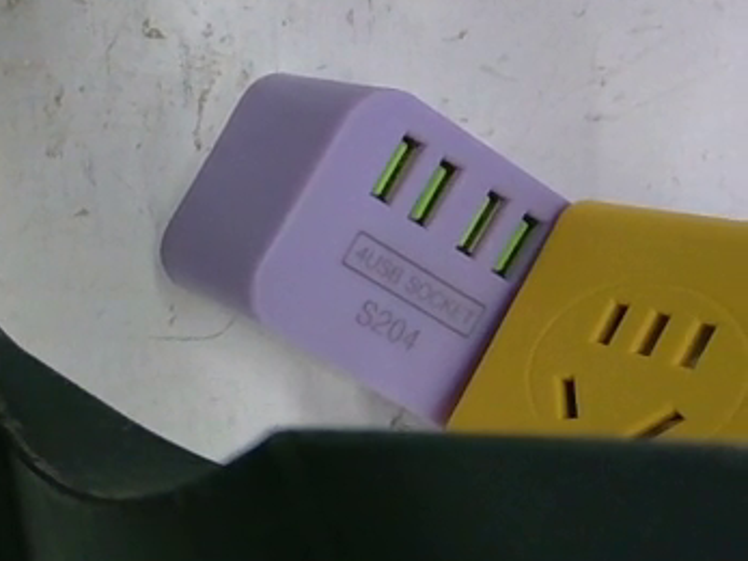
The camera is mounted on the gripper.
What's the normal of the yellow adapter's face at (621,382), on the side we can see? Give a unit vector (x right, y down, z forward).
[-0.60, -0.42, -0.69]
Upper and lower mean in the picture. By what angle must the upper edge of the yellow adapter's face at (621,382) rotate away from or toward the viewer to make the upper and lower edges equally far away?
turn it toward the viewer by 24 deg
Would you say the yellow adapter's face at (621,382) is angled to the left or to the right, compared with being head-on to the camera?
to the left
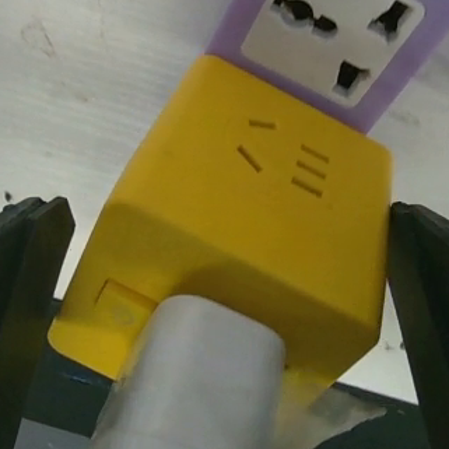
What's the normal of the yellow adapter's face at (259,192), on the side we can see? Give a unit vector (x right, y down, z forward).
[0.37, -0.54, -0.75]
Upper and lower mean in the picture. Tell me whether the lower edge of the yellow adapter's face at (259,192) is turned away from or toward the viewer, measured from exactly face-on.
toward the viewer
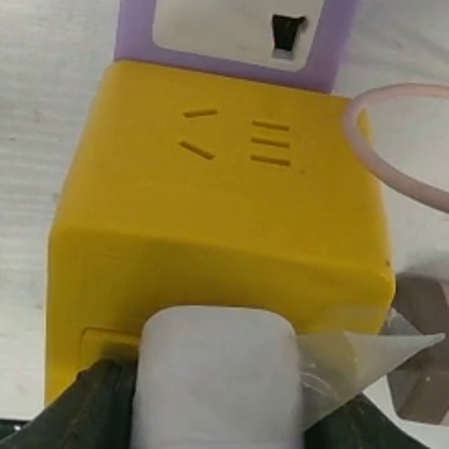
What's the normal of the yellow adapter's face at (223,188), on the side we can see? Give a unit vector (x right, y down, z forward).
[0.16, -0.77, -0.61]
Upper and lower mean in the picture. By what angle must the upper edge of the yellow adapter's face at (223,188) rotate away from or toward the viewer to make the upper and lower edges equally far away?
turn it toward the viewer by 54 deg
